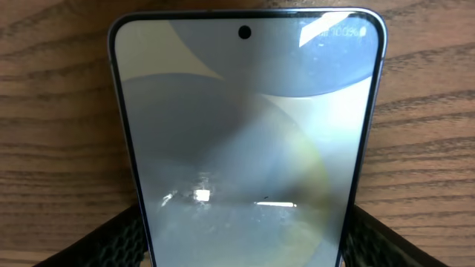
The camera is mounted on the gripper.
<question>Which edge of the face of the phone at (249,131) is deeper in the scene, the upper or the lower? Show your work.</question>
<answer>Normal (right, down, forward): (-0.04, 0.42, -0.91)
Result: Lower.</answer>
